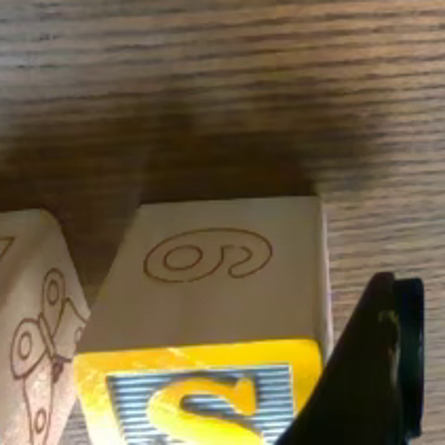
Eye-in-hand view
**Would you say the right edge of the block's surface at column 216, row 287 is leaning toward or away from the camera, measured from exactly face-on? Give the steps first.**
Normal (right, down, forward): x=-0.16, y=-0.79, z=-0.59
Result: Toward the camera.

